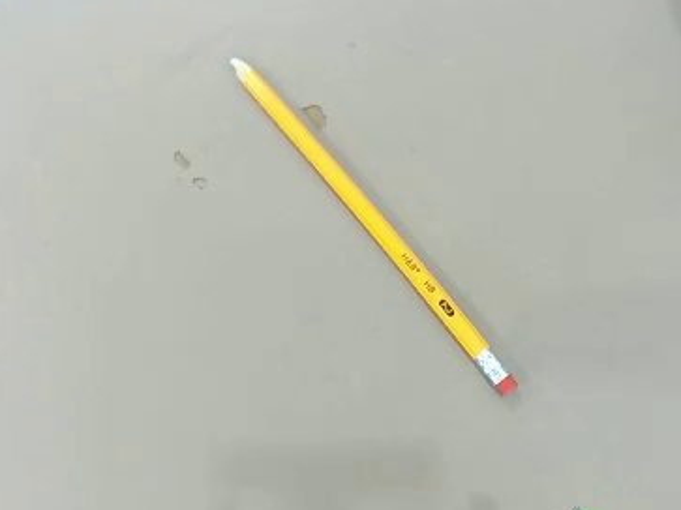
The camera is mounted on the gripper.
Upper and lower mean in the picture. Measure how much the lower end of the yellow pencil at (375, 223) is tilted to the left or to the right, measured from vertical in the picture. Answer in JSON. {"direction": "right", "degrees": 40}
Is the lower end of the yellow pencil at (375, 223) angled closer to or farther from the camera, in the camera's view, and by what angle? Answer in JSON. {"direction": "closer", "degrees": 19}
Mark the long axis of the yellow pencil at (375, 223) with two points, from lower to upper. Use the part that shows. (511, 391) and (233, 58)
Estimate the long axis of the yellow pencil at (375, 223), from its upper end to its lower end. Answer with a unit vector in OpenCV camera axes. x=0.60, y=0.75, z=-0.30
